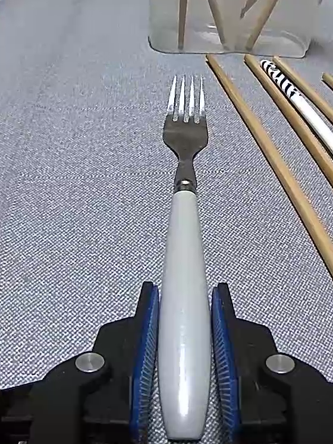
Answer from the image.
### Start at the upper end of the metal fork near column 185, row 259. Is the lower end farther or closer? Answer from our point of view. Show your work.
Ends: lower column 185, row 439; upper column 185, row 76
Axis, upper to lower (right, down, forward): x=-0.04, y=0.71, z=-0.70
Result: Closer

